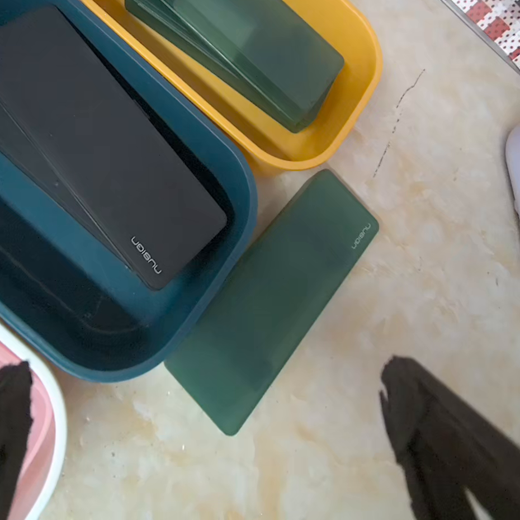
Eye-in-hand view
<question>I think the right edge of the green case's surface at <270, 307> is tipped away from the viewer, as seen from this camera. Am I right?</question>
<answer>Yes.</answer>
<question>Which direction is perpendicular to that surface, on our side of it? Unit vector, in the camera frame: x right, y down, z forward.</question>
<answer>[0.37, -0.11, -0.92]</answer>
